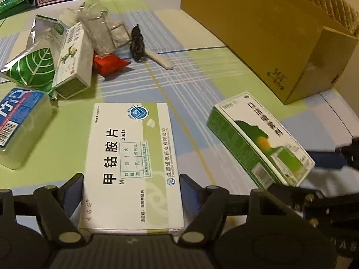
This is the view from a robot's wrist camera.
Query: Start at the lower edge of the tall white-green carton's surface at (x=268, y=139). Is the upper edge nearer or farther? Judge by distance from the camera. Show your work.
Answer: Normal (right, down, forward): (0.15, -0.60, -0.78)
Result: farther
